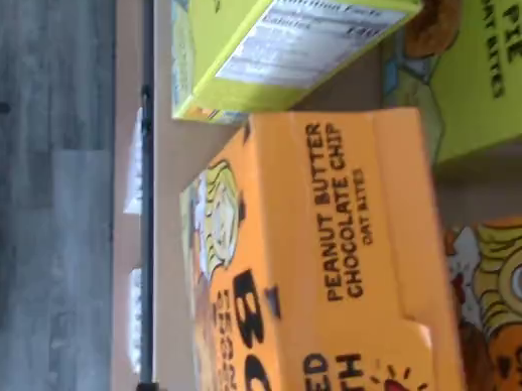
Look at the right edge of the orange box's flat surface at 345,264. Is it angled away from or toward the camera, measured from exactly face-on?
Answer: away from the camera
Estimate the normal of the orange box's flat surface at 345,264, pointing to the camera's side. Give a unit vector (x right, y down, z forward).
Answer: x=0.23, y=-0.16, z=-0.96
